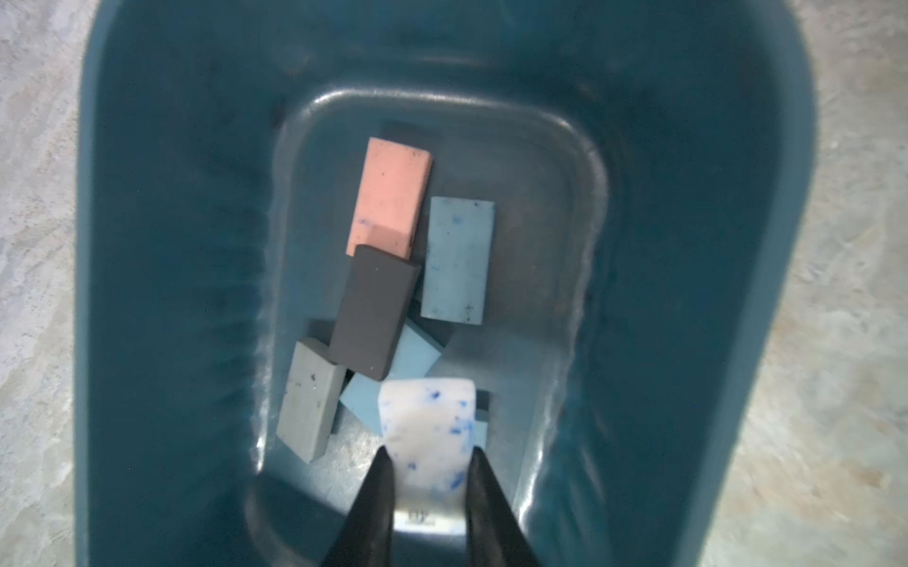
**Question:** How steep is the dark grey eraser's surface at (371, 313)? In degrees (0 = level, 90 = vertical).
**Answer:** 1 deg.

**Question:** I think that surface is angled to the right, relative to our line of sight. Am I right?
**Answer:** No.

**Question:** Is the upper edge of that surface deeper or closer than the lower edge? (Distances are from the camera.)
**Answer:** Closer.

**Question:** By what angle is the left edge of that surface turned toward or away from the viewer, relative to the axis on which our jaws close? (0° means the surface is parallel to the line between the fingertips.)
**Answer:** Away from the viewer by 8 deg.

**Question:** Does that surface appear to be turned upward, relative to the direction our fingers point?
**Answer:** Yes.

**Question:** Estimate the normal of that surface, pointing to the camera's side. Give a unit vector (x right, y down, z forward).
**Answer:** [-0.09, 0.10, -0.99]

